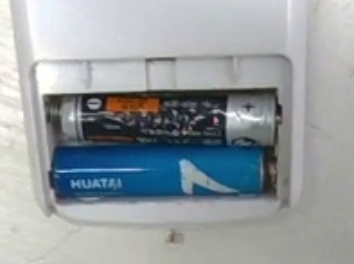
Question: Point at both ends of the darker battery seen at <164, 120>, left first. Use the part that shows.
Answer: <48, 120> and <279, 121>

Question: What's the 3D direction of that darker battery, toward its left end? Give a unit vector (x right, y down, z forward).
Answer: [-0.99, -0.01, 0.10]

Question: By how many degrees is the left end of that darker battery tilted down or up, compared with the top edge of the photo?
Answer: 0 degrees.

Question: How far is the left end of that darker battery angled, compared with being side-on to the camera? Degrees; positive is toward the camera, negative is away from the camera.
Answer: -7

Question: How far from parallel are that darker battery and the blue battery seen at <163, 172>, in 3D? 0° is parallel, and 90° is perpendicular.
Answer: 2 degrees.

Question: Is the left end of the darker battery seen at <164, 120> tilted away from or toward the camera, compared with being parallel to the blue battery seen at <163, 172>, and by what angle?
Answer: 2 degrees away.

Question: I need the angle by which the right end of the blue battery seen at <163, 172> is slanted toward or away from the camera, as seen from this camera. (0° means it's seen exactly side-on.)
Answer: 5 degrees toward.

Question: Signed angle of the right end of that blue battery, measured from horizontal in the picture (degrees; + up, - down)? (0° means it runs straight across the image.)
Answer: 0

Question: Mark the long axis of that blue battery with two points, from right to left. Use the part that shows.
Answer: <273, 173> and <51, 172>

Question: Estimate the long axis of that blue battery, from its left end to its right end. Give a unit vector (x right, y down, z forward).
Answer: [1.00, 0.00, -0.06]

